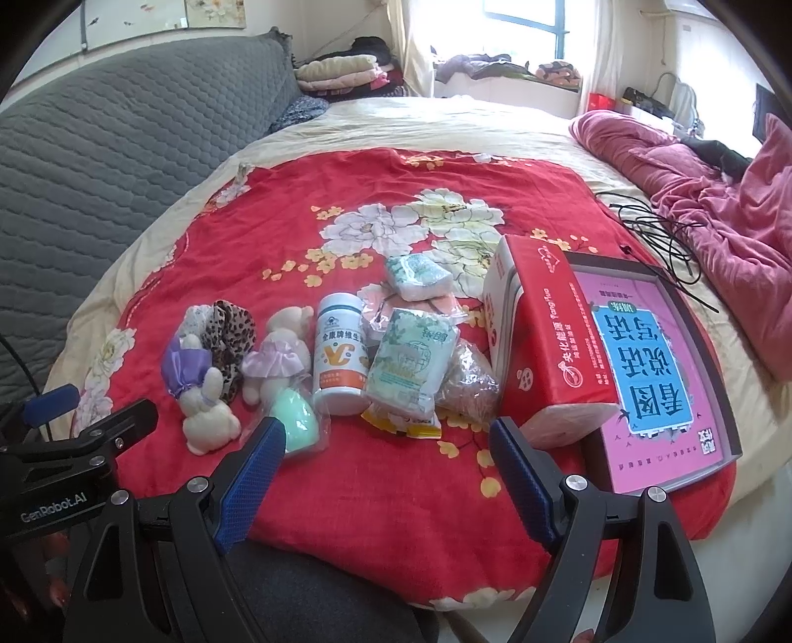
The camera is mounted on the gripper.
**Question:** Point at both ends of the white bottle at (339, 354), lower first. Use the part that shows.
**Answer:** (338, 415) and (342, 292)

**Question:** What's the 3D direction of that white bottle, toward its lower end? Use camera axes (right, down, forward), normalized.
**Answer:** (0.07, 0.78, -0.62)

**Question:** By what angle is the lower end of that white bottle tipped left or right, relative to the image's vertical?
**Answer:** 2° left

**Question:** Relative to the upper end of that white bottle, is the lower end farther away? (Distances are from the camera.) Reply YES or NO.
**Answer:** NO

